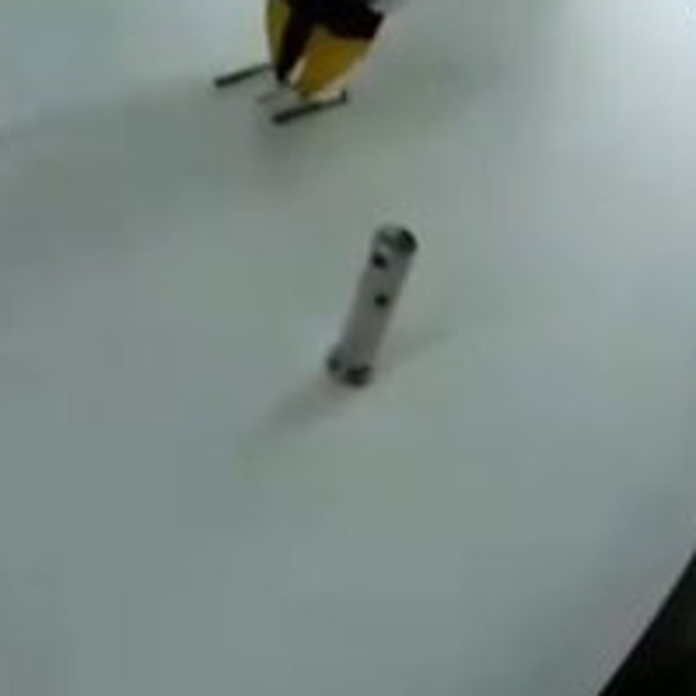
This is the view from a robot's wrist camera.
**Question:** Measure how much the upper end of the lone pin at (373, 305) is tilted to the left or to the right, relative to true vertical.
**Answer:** 0 degrees

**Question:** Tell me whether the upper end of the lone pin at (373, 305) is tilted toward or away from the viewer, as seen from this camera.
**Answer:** toward

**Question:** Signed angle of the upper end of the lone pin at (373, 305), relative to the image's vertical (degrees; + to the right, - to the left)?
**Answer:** 20

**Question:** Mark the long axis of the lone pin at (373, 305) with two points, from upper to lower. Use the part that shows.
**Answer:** (400, 226) and (344, 383)

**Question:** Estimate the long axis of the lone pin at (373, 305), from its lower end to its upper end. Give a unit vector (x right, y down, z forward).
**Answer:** (0.21, -0.63, -0.75)

